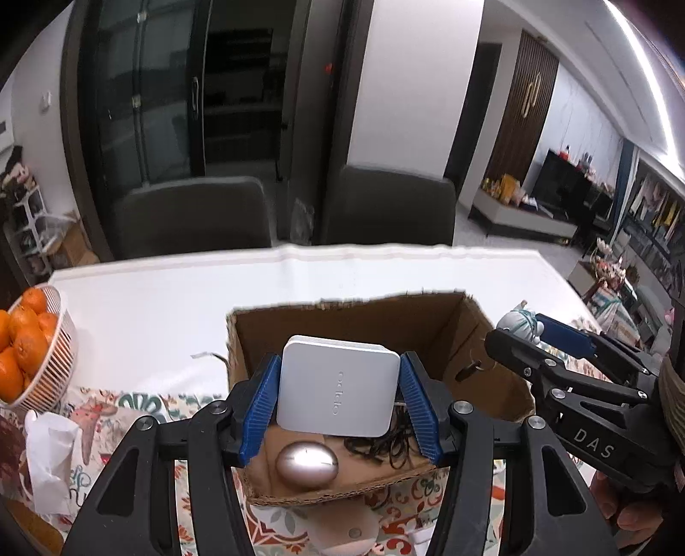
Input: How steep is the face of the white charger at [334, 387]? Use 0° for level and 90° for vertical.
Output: 20°.
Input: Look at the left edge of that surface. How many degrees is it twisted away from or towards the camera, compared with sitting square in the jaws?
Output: Towards the camera by 4°.
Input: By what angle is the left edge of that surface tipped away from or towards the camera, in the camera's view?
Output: Towards the camera by 4°.
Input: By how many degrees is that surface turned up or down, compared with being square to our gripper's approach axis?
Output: Up by 42°.
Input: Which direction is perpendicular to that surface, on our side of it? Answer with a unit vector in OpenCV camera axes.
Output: x=0.10, y=-0.48, z=-0.87
